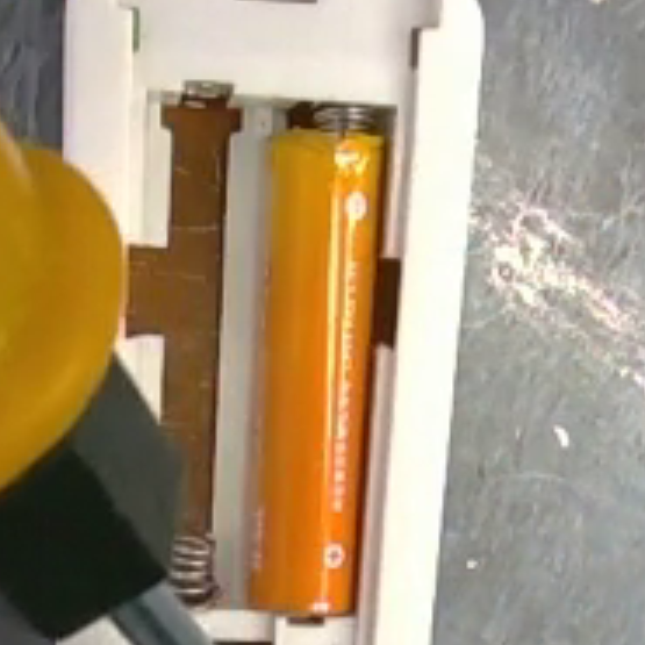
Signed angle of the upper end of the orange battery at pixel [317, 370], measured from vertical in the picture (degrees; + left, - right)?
-3
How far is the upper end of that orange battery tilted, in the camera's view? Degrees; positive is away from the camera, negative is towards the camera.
-1
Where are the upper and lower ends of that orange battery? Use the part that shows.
[333, 104] and [302, 616]
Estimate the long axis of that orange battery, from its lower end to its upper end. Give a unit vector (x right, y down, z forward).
x=0.06, y=-1.00, z=0.01
